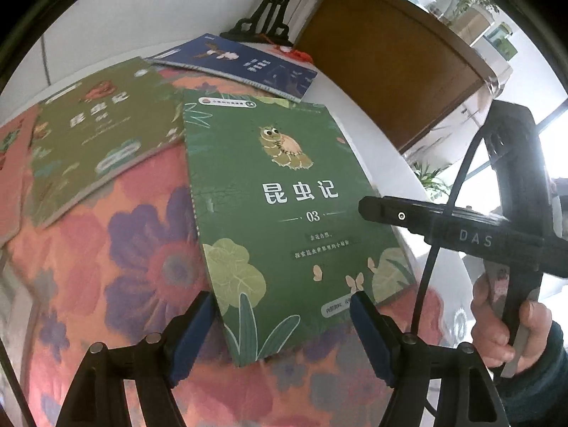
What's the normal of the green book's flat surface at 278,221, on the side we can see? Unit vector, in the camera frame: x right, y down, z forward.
x=0.39, y=-0.44, z=-0.81
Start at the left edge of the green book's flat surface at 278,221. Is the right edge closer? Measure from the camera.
no
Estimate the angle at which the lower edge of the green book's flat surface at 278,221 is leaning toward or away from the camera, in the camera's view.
toward by 26 degrees
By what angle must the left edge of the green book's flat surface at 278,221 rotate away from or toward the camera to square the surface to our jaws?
turn it away from the camera by 22 degrees
